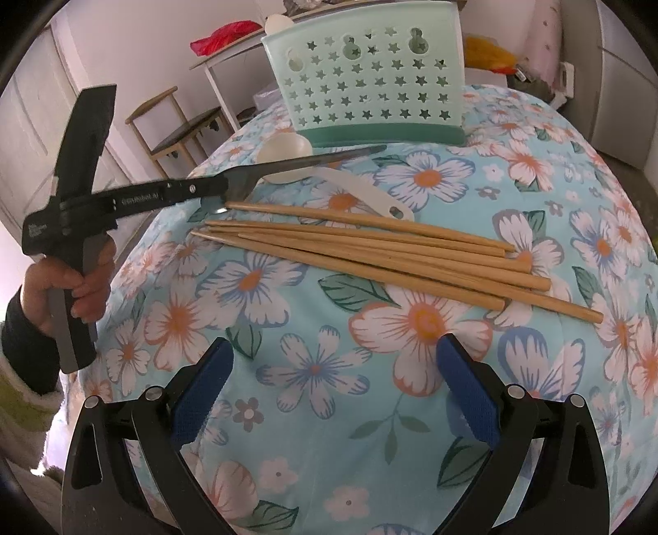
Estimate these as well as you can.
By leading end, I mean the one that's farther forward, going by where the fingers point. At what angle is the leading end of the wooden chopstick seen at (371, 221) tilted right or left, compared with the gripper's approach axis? Left by 61°.
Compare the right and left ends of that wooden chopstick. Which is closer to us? Right.
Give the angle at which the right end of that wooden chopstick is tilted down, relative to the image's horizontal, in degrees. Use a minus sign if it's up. 9
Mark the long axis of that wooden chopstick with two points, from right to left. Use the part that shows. (515, 249) and (225, 205)
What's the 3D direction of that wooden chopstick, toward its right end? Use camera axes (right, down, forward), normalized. x=0.86, y=0.21, z=-0.47
